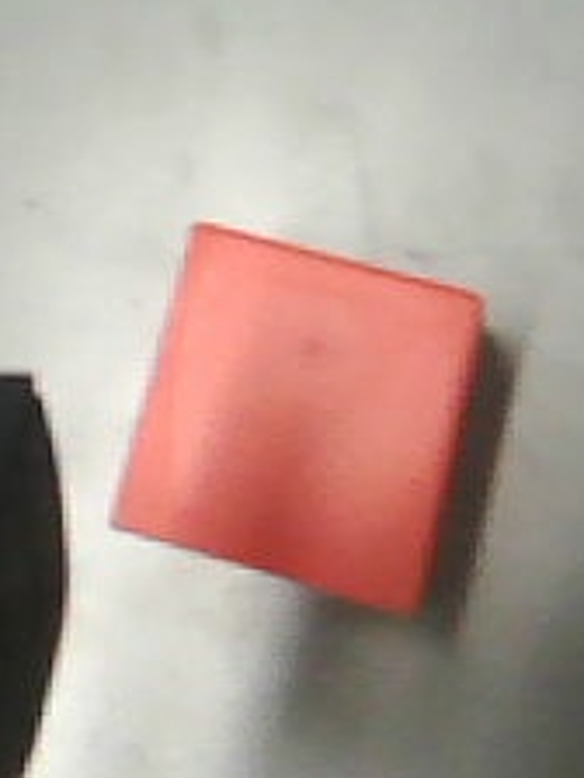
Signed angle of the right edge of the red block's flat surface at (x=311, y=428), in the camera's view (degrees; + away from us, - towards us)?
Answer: -4
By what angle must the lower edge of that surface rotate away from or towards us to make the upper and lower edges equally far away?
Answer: Turn it 3° away from us
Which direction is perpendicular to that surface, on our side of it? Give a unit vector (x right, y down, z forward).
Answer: x=-0.08, y=-0.07, z=-0.99
